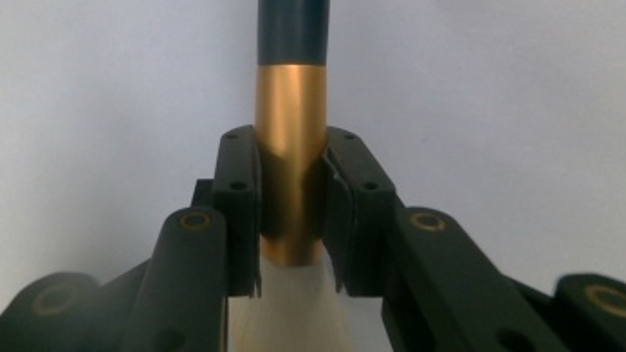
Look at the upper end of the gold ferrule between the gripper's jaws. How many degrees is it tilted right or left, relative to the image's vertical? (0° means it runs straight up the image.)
left by 1°
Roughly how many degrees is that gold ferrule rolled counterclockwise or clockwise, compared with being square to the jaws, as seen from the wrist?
counterclockwise by 3°
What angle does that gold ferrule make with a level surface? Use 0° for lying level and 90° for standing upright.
26°
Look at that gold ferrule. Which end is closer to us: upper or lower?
upper
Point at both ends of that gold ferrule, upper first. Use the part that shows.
290,64 and 294,264
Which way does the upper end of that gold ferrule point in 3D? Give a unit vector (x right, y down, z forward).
[0.01, -0.91, -0.41]
